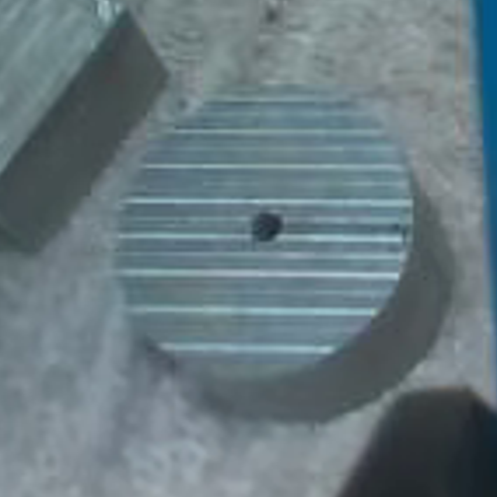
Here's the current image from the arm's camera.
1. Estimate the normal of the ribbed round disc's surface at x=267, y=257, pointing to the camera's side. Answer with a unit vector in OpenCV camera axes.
(-0.28, -0.30, -0.91)
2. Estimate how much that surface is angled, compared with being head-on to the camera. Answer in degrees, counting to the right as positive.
-16
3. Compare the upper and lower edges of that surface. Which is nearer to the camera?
The lower edge.
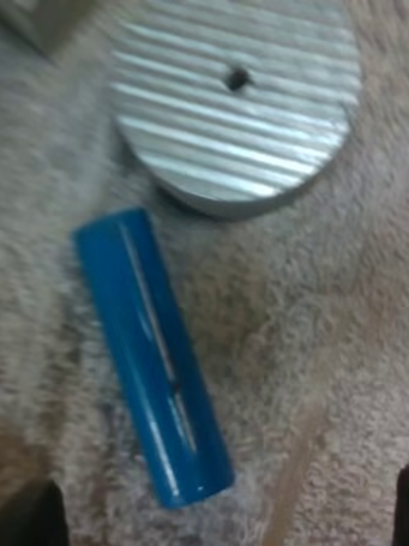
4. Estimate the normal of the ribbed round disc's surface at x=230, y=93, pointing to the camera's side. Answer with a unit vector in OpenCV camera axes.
(-0.05, -0.09, -0.99)
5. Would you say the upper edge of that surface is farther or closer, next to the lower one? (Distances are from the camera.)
Farther.
